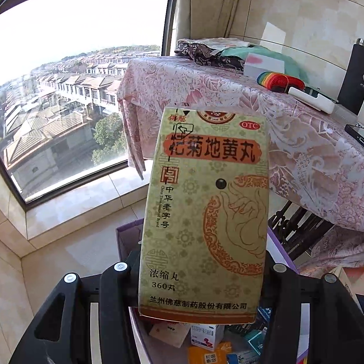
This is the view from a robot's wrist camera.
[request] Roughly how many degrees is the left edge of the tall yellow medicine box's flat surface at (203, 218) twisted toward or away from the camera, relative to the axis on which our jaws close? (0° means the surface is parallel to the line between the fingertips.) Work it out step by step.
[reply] Normal (right, down, forward): (-0.08, -0.22, -0.97)
Line between the fingertips: (1.00, 0.01, -0.09)
Result: 0 degrees
